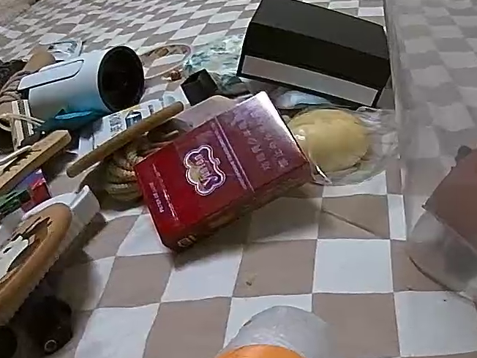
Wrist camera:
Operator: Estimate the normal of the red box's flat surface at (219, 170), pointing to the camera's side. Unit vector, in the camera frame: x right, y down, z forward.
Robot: [-0.28, -0.40, -0.87]
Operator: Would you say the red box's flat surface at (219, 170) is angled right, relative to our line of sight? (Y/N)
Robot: N
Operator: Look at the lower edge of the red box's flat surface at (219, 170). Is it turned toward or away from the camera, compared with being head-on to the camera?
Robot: toward
